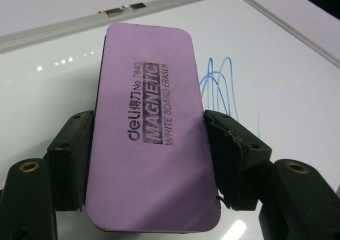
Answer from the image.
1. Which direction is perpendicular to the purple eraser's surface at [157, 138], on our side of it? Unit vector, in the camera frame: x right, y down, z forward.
(0.32, -0.41, -0.86)
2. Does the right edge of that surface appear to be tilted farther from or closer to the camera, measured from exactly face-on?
farther
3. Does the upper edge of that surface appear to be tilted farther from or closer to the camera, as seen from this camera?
farther
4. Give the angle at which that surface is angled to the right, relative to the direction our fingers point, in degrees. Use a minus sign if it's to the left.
11
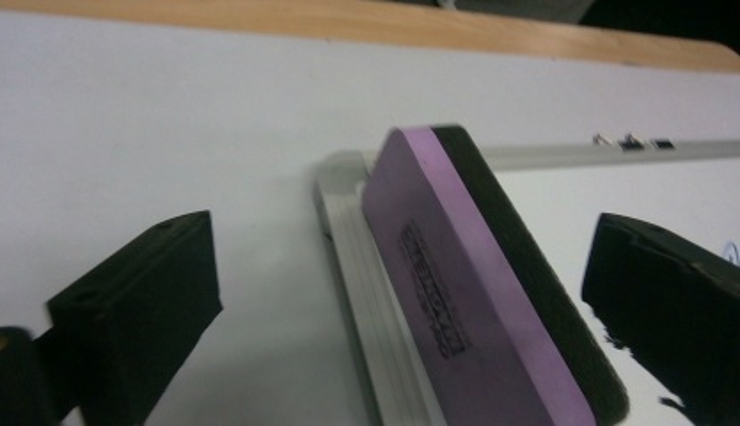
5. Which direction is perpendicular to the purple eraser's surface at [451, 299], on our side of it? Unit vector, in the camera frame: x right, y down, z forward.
(-0.89, 0.11, -0.45)
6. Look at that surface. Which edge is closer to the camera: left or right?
right
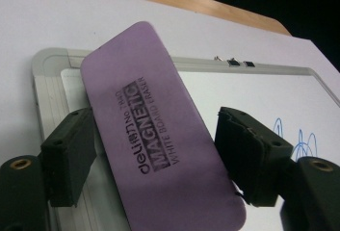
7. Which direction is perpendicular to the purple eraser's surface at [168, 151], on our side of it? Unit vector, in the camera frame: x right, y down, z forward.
(-0.20, -0.18, -0.96)
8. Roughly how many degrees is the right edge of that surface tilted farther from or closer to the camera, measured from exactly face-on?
closer by 12°
